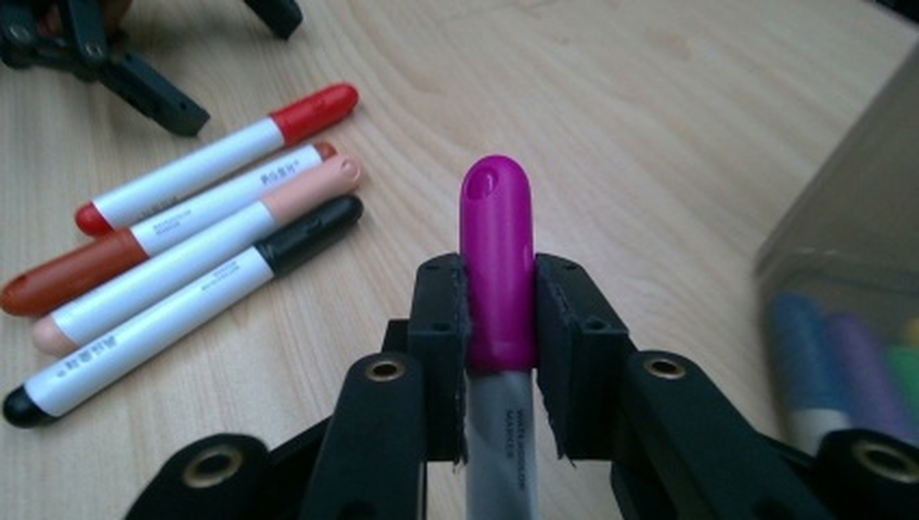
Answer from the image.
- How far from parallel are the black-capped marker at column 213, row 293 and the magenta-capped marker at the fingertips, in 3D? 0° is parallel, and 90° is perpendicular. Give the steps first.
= Ends: right column 361, row 202; left column 7, row 419
Axis, left to right (right, down, forward): (0.72, -0.55, 0.42)
Other ends: upper column 495, row 156; lower column 503, row 369
Other axis, lower to upper: (-0.01, -0.96, 0.29)
Result: 50 deg
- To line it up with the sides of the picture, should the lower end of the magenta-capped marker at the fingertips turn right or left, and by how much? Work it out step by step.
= Ends: lower column 503, row 369; upper column 495, row 156
Result: turn it left by 2 deg
